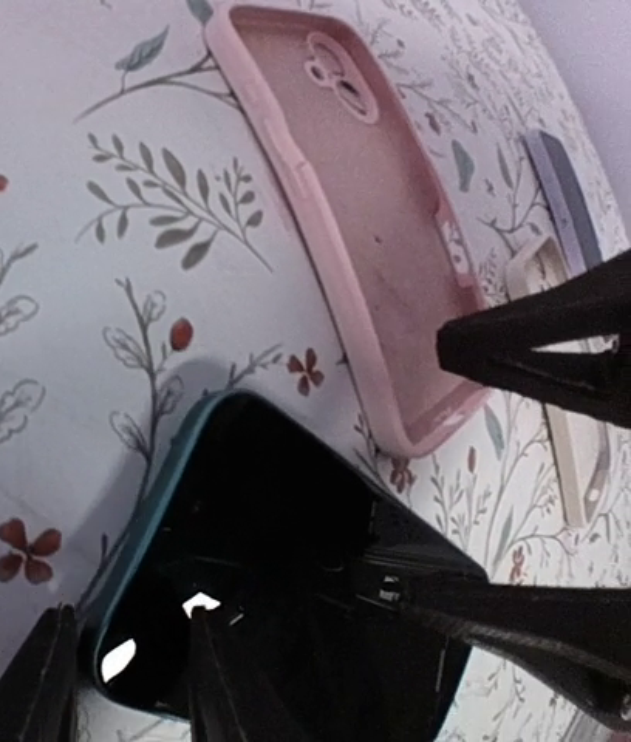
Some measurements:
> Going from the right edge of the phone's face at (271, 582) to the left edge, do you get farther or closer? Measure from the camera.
closer
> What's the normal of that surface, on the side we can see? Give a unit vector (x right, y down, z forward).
[0.64, -0.14, -0.76]
